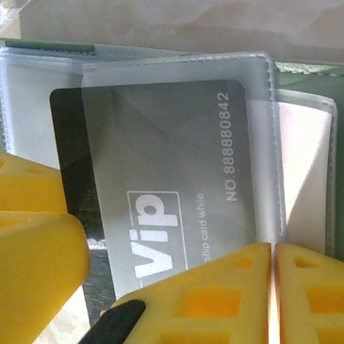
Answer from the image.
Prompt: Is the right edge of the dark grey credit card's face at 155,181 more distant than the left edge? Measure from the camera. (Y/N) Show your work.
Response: Normal (right, down, forward): (-0.46, 0.30, -0.84)
Result: N

